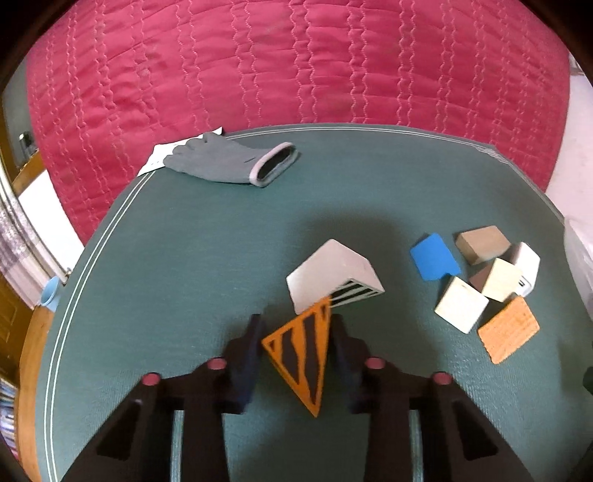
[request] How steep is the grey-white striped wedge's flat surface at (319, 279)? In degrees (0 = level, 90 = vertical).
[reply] 44 degrees
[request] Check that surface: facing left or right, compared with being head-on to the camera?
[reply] left
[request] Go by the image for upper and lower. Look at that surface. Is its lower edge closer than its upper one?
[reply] yes
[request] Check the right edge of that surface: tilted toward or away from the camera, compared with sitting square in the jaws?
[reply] toward the camera
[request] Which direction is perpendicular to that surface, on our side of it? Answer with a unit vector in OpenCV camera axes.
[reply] x=-0.71, y=-0.34, z=-0.62
